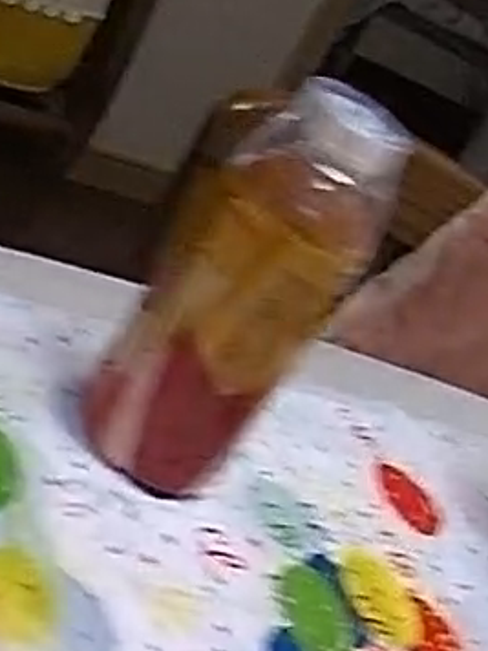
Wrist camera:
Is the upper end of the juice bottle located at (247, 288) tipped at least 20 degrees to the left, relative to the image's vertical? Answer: Nope.
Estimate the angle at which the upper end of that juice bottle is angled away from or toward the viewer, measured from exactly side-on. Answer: 17 degrees toward.
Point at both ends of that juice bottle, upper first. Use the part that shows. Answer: (369, 100) and (119, 473)
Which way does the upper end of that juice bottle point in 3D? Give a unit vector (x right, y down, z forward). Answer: [0.56, -0.77, -0.31]
